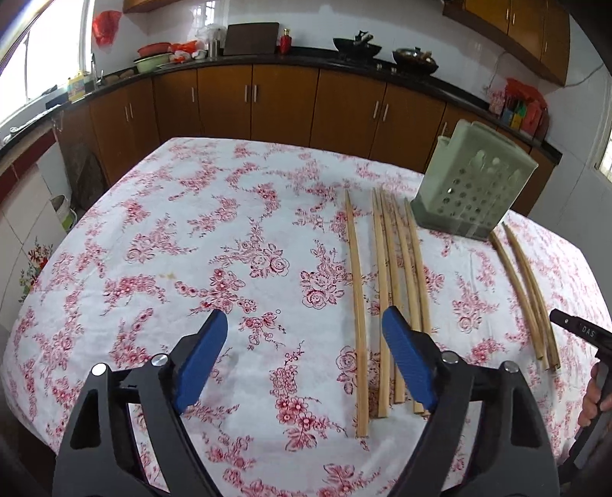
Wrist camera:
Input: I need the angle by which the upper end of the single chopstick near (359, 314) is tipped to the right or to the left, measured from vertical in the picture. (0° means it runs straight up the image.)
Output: 4° to the left
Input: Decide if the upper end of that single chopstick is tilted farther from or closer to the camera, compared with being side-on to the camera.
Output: farther from the camera
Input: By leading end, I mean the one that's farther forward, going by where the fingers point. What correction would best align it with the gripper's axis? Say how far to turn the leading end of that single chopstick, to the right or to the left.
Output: turn it 4° to the left
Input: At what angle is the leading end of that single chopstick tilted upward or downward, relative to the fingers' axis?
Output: 31° upward
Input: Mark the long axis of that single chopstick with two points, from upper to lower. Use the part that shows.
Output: (346, 190) and (362, 437)
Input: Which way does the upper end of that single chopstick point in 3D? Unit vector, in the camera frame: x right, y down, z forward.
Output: (0.06, -0.72, 0.69)
